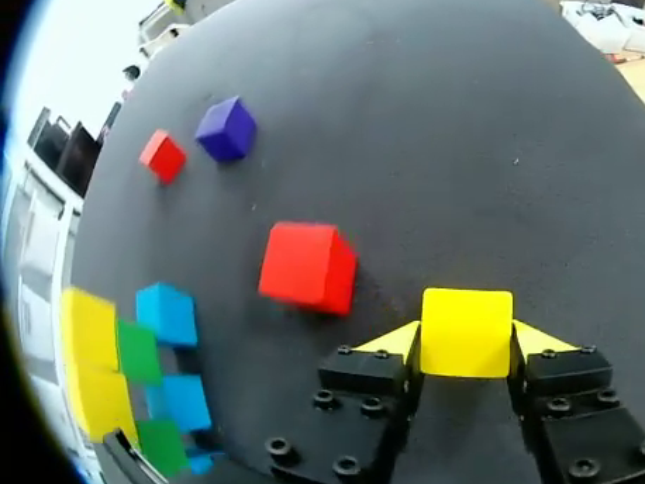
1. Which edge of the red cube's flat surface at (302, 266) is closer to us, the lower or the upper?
lower
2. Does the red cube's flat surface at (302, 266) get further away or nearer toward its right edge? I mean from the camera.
nearer
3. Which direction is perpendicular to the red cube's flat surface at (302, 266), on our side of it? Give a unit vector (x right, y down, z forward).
[-0.38, -0.37, -0.85]
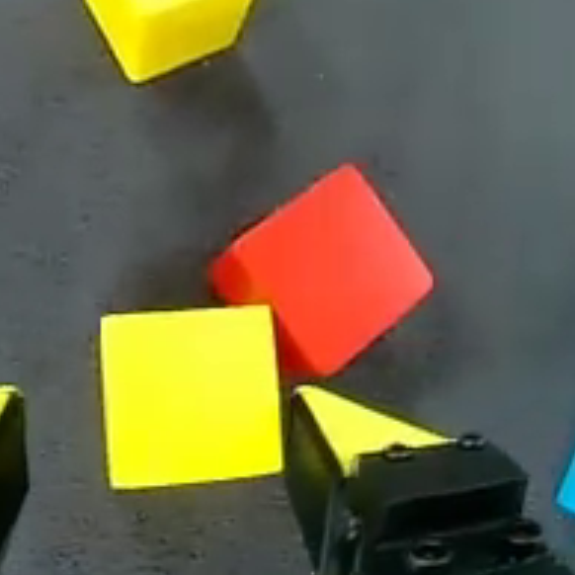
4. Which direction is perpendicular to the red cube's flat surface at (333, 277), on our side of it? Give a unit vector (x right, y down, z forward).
[0.25, -0.13, -0.96]
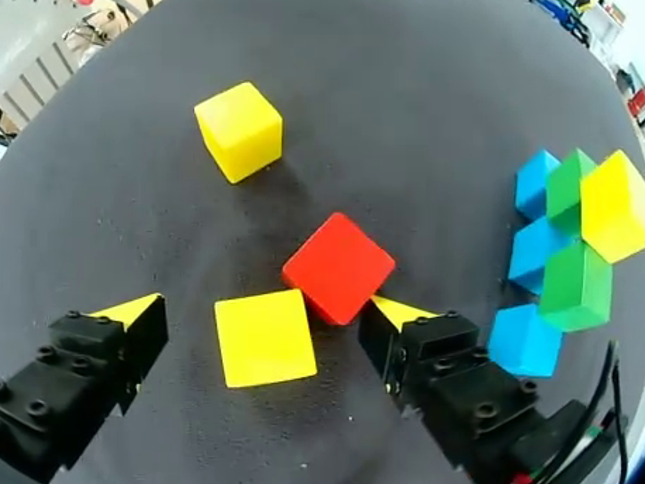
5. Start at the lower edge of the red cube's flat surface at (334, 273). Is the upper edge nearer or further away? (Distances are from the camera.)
further away
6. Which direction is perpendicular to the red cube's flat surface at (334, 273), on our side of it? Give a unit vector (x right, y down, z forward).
[0.10, -0.25, -0.96]
